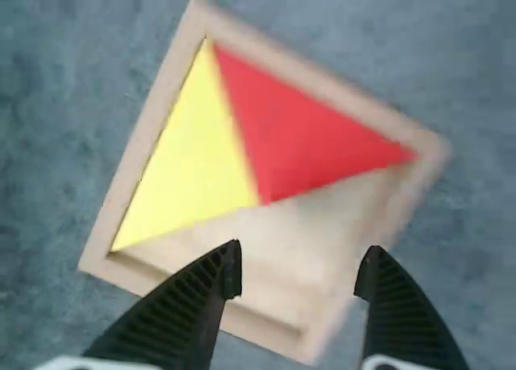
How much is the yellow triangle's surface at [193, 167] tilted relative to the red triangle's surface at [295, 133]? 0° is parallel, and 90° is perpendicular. 1 degree.
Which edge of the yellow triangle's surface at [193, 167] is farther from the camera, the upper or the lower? Lower.
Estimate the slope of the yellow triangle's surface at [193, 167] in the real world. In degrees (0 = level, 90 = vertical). 2 degrees.
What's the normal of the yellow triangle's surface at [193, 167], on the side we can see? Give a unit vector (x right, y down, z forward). (-0.03, 0.20, -0.98)
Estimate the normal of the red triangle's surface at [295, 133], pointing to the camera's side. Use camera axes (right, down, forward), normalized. (-0.03, 0.18, -0.98)
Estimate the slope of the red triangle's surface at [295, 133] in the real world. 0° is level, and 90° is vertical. 2 degrees.
